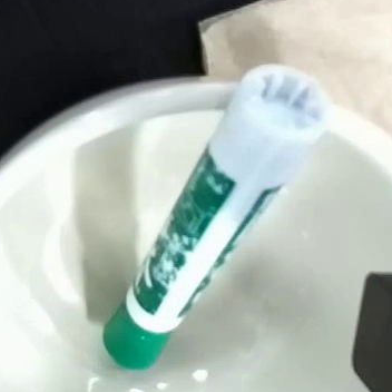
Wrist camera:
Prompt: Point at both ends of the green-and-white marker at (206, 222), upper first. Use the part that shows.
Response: (299, 73) and (119, 363)

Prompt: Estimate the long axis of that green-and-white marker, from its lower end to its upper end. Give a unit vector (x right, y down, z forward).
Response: x=0.30, y=-0.55, z=-0.78

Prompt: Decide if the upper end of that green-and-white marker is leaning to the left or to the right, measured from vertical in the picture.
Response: Right

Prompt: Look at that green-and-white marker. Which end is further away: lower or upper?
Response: Lower

